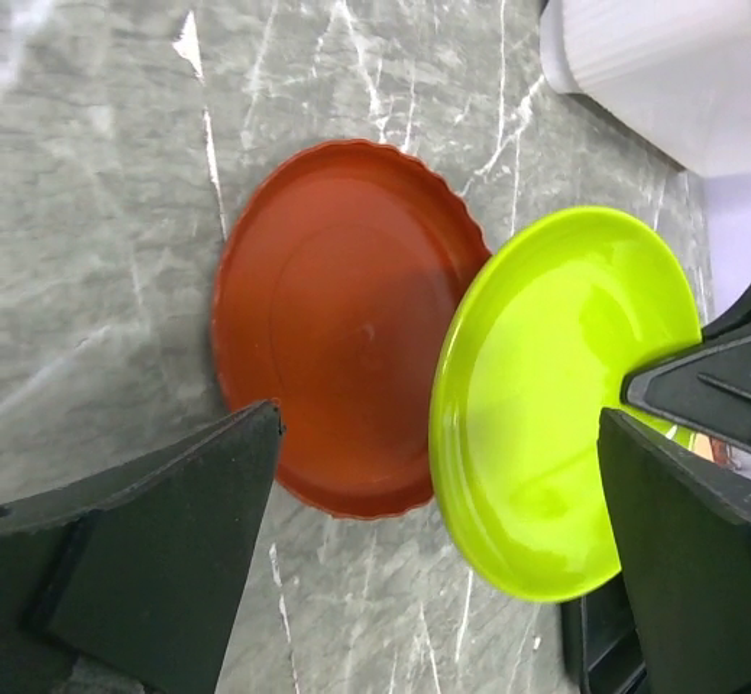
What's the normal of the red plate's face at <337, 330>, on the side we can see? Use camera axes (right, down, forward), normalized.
[0.65, -0.03, -0.76]
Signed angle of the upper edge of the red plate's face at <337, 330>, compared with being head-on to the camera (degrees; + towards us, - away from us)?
-4
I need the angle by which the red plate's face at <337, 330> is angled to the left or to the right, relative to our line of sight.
37° right.
